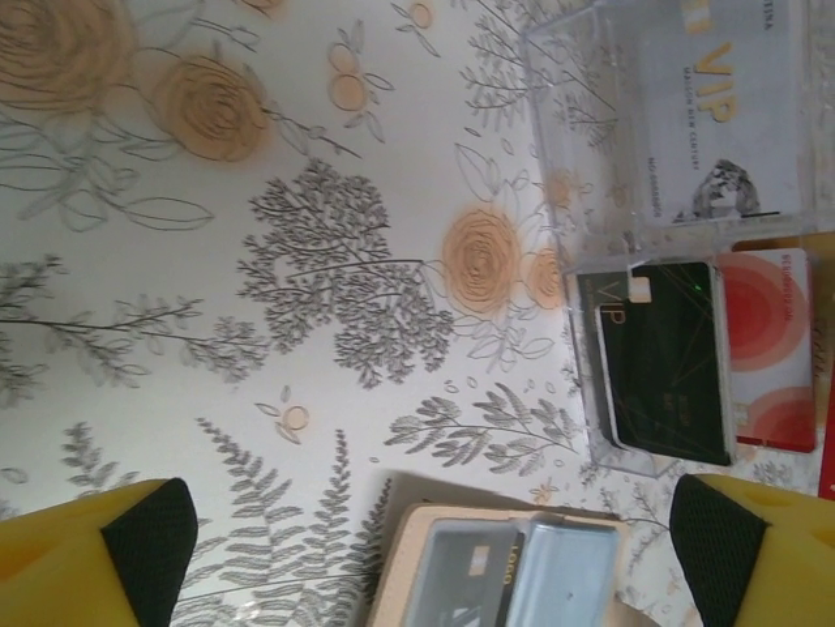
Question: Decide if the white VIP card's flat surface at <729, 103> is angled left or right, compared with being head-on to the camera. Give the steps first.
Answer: Normal (right, down, forward): [-0.60, 0.42, -0.68]
Result: Left.

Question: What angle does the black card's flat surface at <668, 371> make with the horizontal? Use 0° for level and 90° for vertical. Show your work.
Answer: Normal (right, down, forward): [-0.62, 0.30, -0.72]
Up: [0.59, 0.06, -0.81]
Result: 76 deg.

